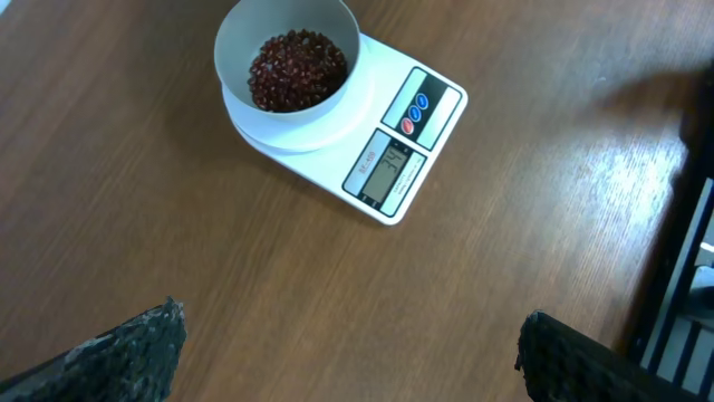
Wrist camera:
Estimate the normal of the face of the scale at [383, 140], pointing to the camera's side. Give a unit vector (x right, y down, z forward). (0.04, -0.14, -0.99)
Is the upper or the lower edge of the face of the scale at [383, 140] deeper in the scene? Upper
